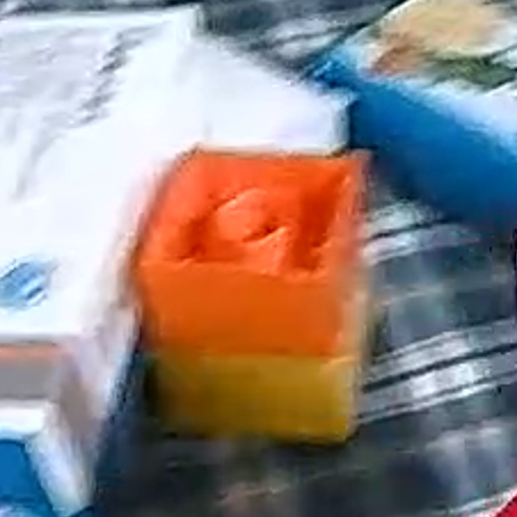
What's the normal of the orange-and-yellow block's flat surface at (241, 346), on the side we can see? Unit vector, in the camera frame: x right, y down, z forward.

(-0.19, 0.64, -0.75)

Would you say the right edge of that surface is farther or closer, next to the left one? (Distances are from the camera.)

Closer

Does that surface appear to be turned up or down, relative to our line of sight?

Down

